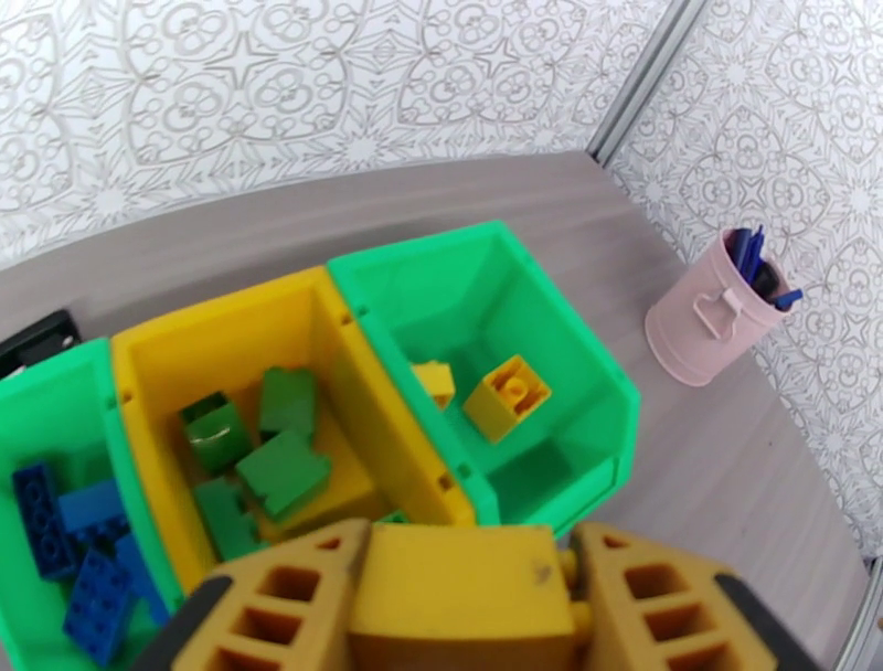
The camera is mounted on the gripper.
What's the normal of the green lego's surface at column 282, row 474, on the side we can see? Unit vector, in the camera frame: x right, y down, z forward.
[0.28, -0.54, -0.79]
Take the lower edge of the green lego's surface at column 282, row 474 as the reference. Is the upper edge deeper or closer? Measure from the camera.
deeper
